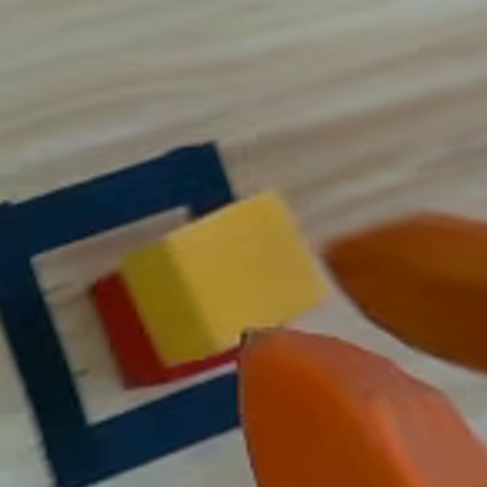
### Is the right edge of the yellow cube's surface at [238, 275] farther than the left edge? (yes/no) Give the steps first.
Normal (right, down, forward): (0.43, -0.17, -0.88)
Result: Yes

